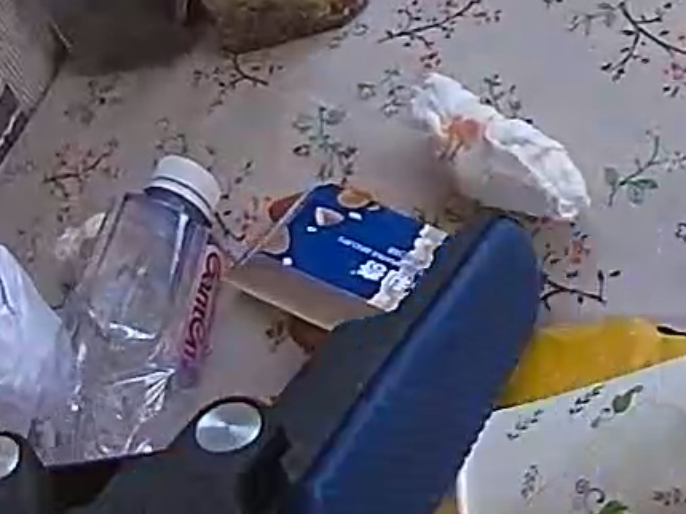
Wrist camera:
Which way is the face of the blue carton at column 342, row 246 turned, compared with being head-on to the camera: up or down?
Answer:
Up.
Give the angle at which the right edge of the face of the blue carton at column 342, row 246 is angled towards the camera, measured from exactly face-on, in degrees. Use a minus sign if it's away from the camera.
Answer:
-8
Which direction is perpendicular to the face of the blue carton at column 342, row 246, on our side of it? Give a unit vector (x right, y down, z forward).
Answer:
x=0.08, y=-0.79, z=-0.61
